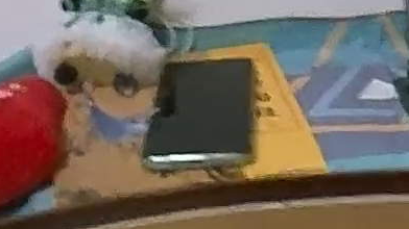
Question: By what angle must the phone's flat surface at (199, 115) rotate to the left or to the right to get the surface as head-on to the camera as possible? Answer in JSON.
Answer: {"turn": "right", "degrees": 5}

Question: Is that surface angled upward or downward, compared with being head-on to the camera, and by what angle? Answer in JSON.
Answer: {"direction": "up", "degrees": 64}

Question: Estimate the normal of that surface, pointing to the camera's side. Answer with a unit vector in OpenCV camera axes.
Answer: x=-0.04, y=-0.89, z=-0.44

